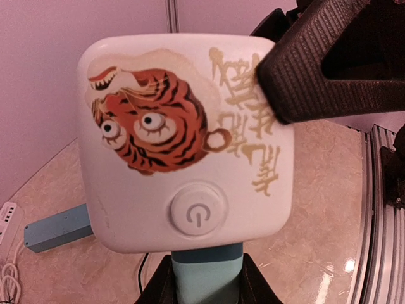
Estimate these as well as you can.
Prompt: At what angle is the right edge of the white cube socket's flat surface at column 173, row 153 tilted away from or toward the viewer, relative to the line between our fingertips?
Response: 7 deg away

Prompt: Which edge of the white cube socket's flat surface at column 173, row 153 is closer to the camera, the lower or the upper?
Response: upper

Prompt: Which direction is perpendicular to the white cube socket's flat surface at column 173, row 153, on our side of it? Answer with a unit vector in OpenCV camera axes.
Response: x=0.11, y=0.15, z=-0.98

